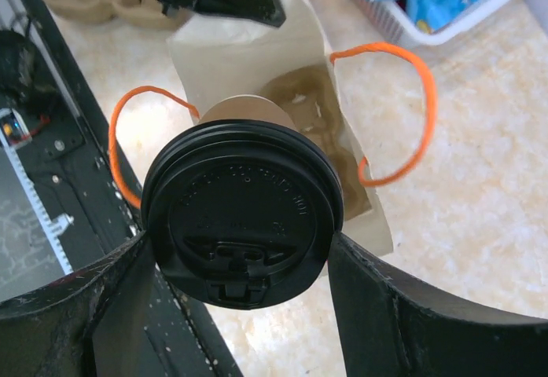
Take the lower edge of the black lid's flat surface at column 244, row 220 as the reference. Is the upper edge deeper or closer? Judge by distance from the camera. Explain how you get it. Normal (right, down, forward): x=0.06, y=0.40, z=-0.92
Result: closer
